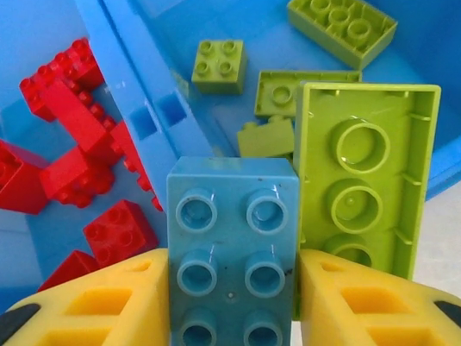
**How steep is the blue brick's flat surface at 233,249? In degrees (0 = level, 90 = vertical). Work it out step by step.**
Normal (right, down, forward): [-0.03, 0.24, -0.97]
Up: [-0.20, -0.24, -0.95]
Result: 30 degrees.

